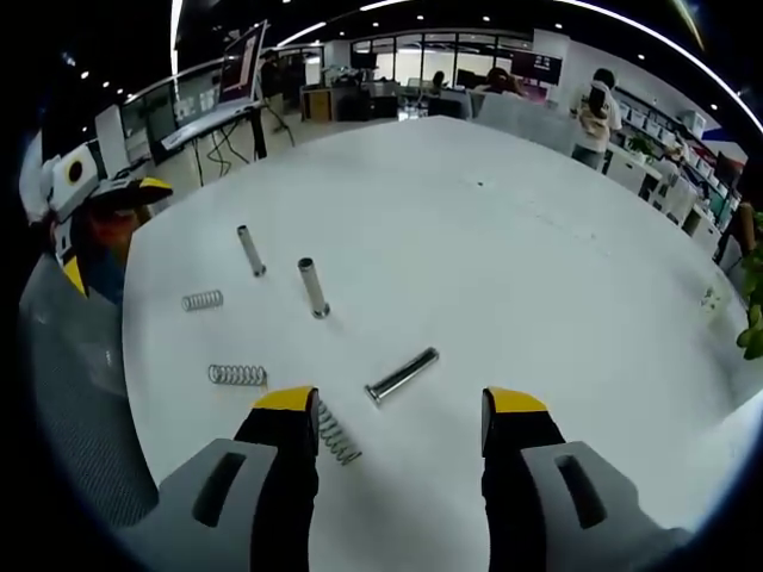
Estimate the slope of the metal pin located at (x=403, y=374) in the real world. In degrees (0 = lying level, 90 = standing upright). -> 3 deg
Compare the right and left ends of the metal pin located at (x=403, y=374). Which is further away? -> right
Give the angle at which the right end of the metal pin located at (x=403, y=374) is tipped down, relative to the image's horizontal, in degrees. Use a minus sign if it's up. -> -35
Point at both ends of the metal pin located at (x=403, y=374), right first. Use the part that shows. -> (x=437, y=350) and (x=369, y=397)
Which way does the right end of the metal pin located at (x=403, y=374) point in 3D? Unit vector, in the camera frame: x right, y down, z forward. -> (0.82, -0.46, 0.33)
